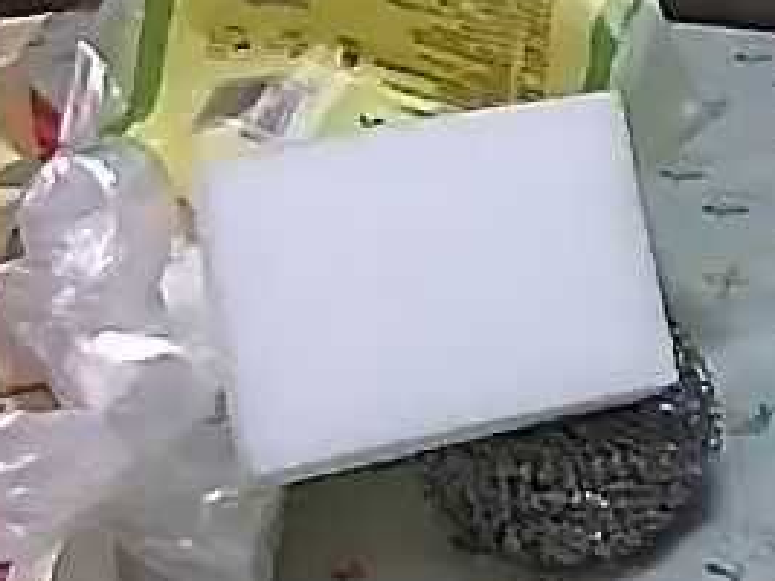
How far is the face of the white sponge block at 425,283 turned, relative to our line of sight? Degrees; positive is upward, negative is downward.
14
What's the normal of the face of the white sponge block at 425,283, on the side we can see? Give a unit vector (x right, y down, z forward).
[0.10, -0.24, -0.97]
